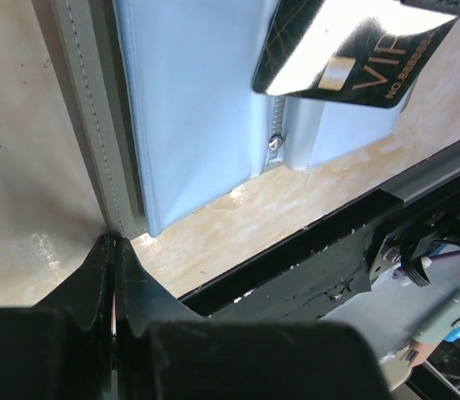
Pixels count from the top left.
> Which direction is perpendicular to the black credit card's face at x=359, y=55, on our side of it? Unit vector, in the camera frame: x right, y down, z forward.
x=0.21, y=0.69, z=-0.69
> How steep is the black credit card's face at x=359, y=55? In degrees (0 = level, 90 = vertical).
26°
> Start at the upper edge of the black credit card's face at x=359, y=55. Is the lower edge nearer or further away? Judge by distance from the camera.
further away
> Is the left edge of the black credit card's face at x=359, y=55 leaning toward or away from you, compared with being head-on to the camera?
toward me
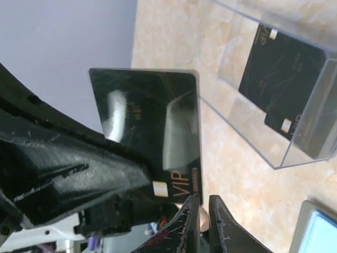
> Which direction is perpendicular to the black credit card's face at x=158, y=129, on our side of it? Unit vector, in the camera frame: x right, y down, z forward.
x=-0.28, y=0.49, z=-0.82
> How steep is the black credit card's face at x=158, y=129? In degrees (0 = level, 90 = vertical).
52°
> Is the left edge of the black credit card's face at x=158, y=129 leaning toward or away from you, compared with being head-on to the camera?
away from me
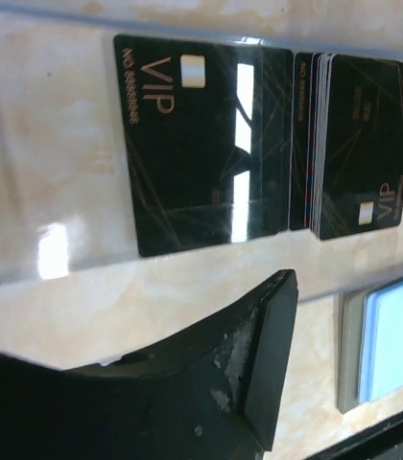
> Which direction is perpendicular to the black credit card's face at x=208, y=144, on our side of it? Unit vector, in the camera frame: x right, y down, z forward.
x=0.29, y=0.40, z=-0.87
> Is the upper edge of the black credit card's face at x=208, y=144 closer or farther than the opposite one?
closer
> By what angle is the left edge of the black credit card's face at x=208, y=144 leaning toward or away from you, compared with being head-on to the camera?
18° toward me
